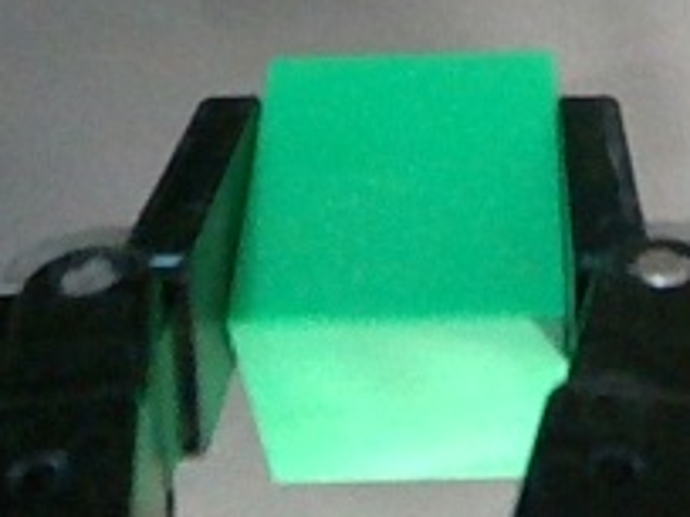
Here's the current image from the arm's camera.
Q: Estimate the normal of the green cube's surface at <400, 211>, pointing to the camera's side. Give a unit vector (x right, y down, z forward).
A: (-0.14, -0.52, -0.84)
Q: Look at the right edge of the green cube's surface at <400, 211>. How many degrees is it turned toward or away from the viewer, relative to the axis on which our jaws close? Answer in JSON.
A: {"direction": "toward", "degrees": 2}
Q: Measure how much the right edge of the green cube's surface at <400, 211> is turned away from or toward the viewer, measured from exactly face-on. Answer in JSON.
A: {"direction": "toward", "degrees": 8}
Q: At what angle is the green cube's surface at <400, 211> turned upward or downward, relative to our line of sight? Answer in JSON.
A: {"direction": "up", "degrees": 33}
